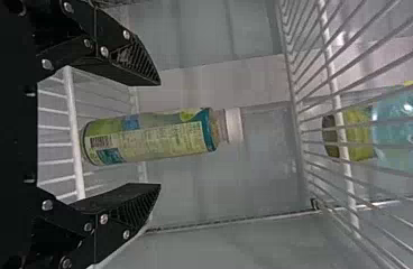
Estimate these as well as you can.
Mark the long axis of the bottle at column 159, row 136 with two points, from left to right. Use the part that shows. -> column 81, row 147 and column 226, row 126
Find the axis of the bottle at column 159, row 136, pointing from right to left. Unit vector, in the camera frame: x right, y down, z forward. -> [-0.98, 0.14, 0.16]
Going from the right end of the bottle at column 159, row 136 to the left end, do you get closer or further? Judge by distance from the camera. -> Further.
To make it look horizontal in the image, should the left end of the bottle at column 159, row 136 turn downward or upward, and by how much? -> Turn it 8 degrees up.
